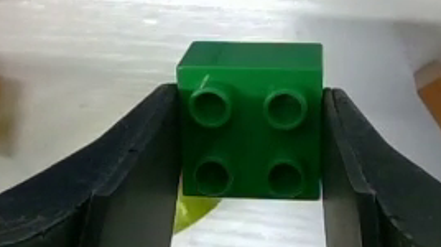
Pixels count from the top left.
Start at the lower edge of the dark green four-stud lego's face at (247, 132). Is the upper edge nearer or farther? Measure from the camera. Nearer.
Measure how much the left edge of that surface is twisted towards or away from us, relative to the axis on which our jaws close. 4 degrees away.
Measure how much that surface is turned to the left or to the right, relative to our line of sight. 8 degrees left.
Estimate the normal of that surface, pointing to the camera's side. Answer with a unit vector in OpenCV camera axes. x=-0.16, y=0.33, z=-0.93
